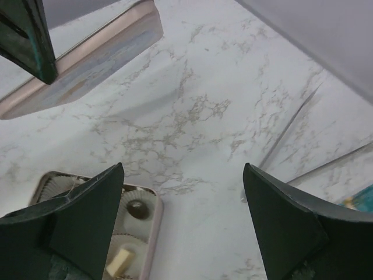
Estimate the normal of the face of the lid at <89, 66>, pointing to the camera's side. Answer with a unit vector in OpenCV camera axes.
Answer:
[0.54, 0.82, 0.19]
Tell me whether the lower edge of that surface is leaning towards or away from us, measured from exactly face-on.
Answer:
Away
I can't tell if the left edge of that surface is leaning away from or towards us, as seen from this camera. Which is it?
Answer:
Towards
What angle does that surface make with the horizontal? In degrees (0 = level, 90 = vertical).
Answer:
56 degrees
